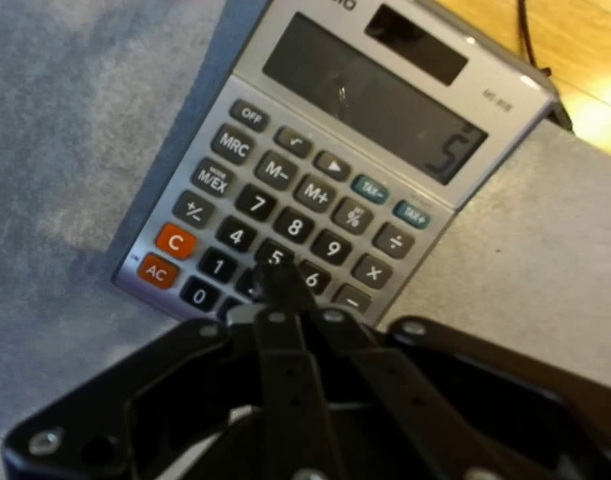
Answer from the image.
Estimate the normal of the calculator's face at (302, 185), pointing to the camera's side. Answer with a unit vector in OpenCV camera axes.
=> [0.23, 0.23, -0.94]
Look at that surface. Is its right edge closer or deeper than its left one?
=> deeper
